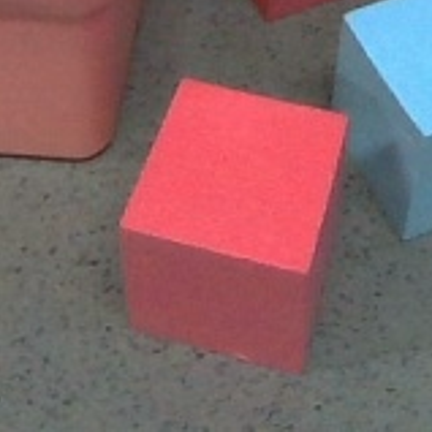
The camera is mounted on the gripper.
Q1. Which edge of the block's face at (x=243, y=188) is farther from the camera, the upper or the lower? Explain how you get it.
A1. Normal (right, down, forward): [0.00, -0.54, -0.84]
Result: the upper edge

